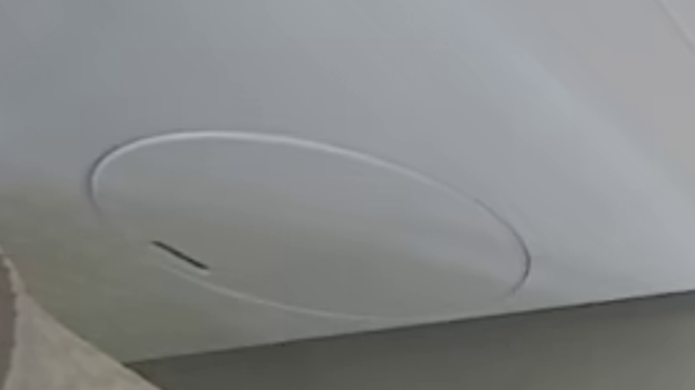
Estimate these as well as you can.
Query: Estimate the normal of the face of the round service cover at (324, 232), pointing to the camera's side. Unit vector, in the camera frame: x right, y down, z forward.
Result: (-0.26, 0.84, -0.48)
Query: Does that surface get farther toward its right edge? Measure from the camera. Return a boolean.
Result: false
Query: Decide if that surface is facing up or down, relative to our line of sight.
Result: down
